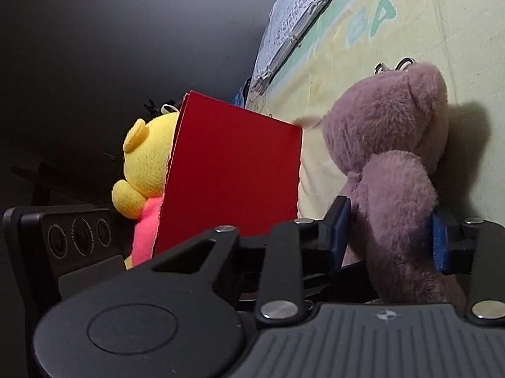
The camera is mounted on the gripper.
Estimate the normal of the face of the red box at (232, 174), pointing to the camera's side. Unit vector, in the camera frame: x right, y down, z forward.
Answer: x=0.33, y=-0.28, z=-0.90
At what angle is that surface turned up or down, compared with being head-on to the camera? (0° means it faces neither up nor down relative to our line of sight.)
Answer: 19° up.
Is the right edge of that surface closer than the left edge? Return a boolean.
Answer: False
